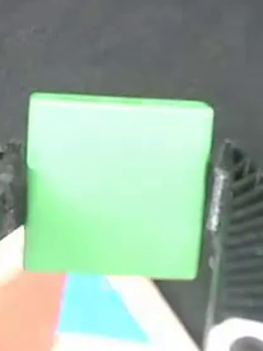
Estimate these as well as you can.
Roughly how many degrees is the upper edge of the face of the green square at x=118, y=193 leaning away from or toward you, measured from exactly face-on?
20° toward
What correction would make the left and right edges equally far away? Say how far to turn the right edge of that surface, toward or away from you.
turn it 2° toward me
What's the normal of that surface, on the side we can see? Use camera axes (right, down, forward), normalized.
(0.05, 0.32, -0.95)
